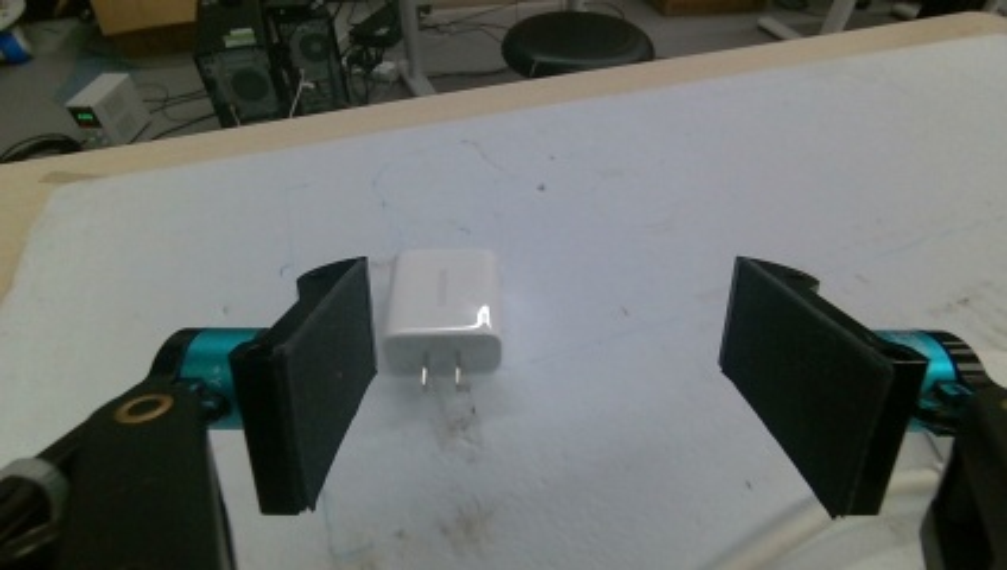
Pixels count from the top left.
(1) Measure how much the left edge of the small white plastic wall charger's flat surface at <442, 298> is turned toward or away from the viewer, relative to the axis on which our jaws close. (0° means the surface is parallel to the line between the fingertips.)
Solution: 2 degrees toward
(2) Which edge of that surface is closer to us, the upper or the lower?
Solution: Lower
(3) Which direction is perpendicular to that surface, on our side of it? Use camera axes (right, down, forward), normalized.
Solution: x=0.03, y=-0.70, z=-0.71
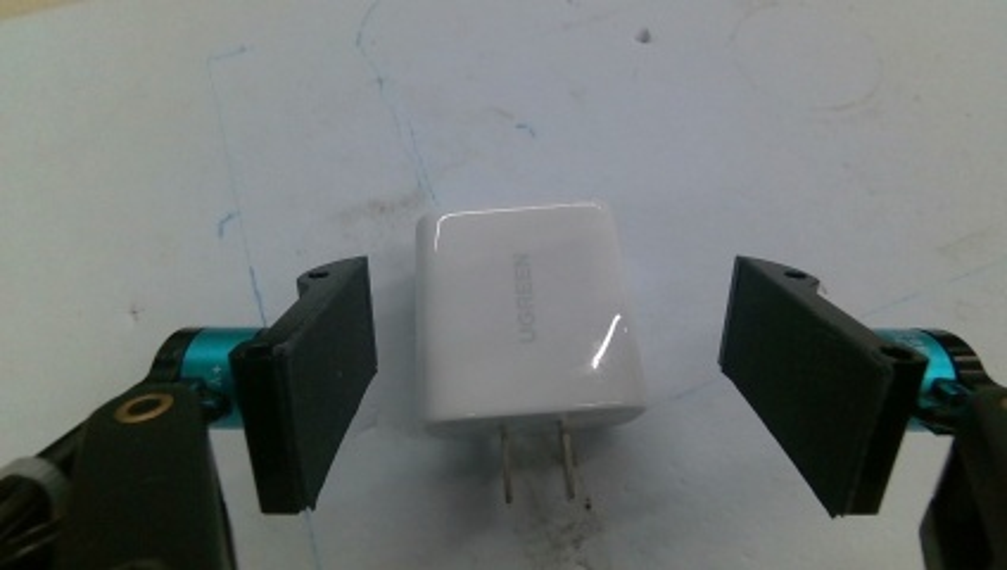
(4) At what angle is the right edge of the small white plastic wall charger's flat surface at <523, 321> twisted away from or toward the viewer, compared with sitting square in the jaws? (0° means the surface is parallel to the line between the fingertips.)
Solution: 0 degrees
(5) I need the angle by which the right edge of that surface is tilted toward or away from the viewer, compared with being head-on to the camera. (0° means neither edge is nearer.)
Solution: 2 degrees away
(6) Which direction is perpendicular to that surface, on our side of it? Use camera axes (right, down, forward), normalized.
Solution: x=0.00, y=-0.42, z=-0.91
